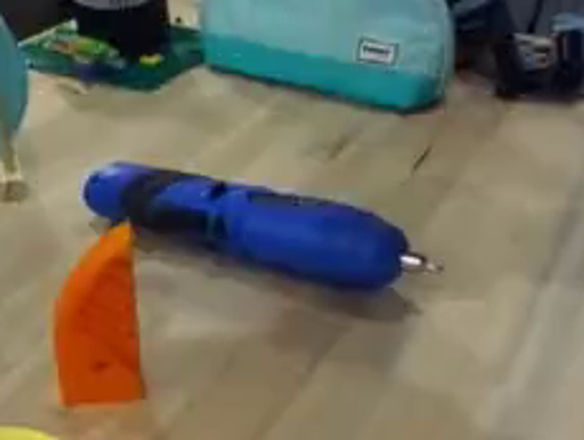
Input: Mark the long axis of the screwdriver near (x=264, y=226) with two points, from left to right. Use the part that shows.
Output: (x=86, y=178) and (x=439, y=273)
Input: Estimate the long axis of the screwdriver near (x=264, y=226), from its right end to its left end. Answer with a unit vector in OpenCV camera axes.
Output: (-0.89, -0.23, 0.39)
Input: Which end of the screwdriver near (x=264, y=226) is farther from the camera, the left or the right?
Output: left
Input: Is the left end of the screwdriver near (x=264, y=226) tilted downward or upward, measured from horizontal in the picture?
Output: up
